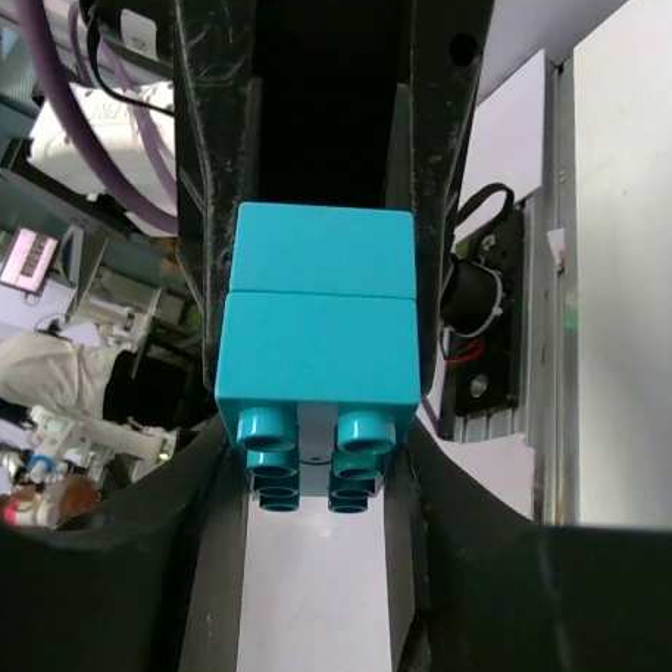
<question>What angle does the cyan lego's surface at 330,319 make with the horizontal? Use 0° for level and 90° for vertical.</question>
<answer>62 deg</answer>
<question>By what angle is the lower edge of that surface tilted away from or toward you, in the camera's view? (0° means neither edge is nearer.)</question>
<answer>toward me by 30 deg</answer>
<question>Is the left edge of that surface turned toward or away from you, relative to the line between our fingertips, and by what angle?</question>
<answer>toward me by 4 deg</answer>
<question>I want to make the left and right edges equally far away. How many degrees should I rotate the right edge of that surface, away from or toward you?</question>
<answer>turn it toward me by 2 deg</answer>
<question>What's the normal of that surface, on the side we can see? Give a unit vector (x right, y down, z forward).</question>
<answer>x=0.04, y=-0.47, z=-0.88</answer>
